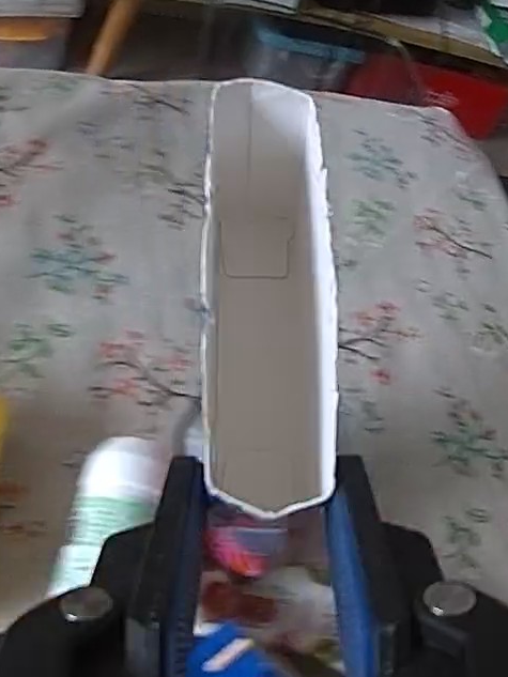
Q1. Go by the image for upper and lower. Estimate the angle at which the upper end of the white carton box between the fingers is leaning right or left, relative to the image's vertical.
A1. right by 1 deg

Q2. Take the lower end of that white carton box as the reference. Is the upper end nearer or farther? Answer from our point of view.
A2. farther

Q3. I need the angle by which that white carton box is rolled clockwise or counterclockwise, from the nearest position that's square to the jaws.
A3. clockwise by 1 deg

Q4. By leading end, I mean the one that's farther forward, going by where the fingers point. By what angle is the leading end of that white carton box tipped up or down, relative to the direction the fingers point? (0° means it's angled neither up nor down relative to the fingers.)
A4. up by 51 deg

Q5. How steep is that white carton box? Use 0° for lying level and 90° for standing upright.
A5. 12 deg

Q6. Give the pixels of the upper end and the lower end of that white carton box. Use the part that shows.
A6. (269, 80) and (265, 519)

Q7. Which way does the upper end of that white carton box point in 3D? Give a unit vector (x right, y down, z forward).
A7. [0.02, -0.93, 0.36]

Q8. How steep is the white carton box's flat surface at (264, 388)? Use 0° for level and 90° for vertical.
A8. 22 deg

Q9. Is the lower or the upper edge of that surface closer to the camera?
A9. the lower edge

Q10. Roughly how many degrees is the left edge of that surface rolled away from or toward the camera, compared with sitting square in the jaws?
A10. away from the camera by 4 deg

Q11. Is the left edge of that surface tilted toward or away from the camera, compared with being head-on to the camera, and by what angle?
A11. away from the camera by 3 deg

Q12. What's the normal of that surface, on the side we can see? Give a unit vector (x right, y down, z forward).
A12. [-0.06, -0.41, -0.91]

